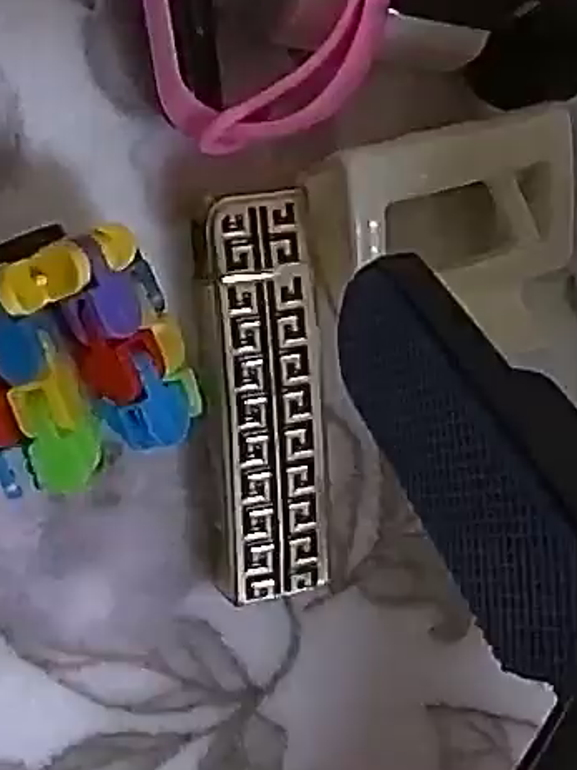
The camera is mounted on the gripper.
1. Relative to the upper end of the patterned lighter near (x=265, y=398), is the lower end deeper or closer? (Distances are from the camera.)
deeper
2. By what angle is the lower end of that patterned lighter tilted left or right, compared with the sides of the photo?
3° right
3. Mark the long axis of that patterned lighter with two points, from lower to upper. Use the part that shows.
(x=271, y=601) and (x=250, y=194)
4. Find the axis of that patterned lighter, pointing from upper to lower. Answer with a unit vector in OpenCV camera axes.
[0.08, 0.99, 0.14]
